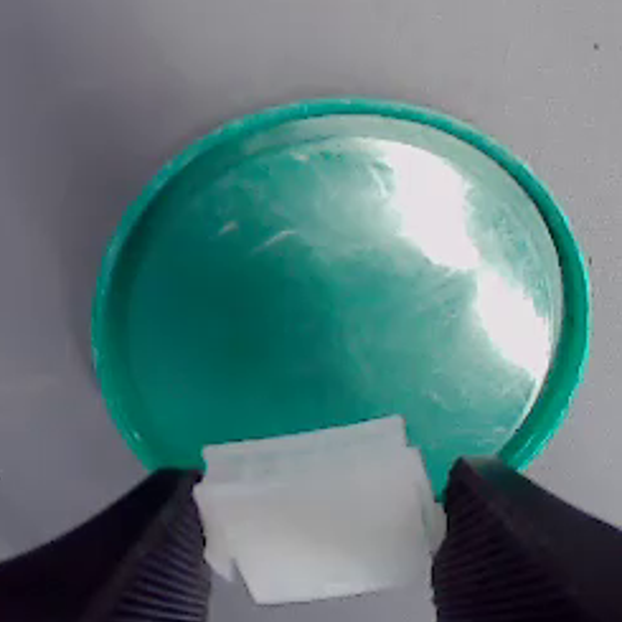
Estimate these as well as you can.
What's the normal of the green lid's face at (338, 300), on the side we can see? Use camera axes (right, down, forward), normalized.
(-0.02, 0.30, -0.95)

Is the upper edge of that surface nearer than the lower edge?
yes

